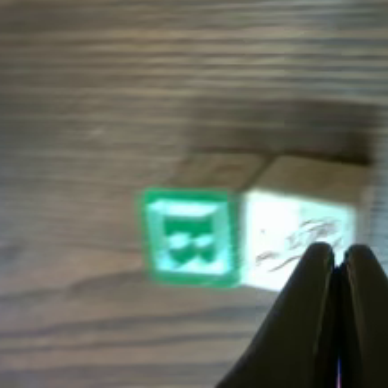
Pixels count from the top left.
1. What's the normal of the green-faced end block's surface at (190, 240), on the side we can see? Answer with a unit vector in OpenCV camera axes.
[-0.45, 0.40, -0.80]
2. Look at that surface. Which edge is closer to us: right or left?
Right.
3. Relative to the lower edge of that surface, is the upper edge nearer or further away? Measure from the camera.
Nearer.
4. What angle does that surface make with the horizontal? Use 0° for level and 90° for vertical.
1 degree.
